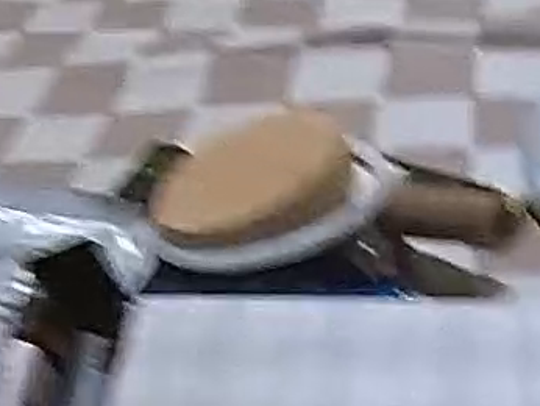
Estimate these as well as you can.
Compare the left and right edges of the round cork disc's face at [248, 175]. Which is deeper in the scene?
left
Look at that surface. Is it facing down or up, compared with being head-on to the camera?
up
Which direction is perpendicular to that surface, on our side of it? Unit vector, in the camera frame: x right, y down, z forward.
x=-0.36, y=-0.78, z=-0.51
